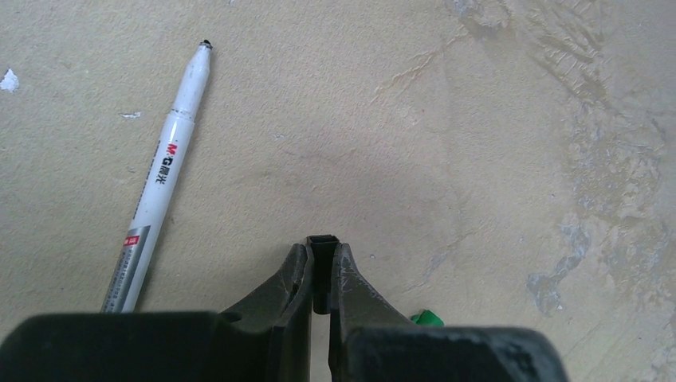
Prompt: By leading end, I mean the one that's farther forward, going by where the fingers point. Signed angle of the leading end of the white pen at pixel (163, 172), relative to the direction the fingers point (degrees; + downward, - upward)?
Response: -42

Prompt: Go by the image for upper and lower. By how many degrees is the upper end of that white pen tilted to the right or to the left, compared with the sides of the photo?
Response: right by 18°

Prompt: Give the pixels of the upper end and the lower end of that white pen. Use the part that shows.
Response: (205, 40) and (118, 313)

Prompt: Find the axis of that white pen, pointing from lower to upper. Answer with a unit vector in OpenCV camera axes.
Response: [0.30, -0.95, 0.01]

